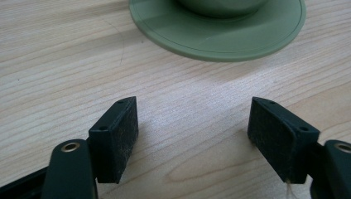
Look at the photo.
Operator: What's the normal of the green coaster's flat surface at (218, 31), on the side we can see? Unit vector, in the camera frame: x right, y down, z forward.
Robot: [0.00, -0.47, -0.88]
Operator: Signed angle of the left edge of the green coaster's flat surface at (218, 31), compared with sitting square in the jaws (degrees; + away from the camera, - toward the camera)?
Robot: 0
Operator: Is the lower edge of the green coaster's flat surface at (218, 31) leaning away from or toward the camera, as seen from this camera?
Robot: toward the camera
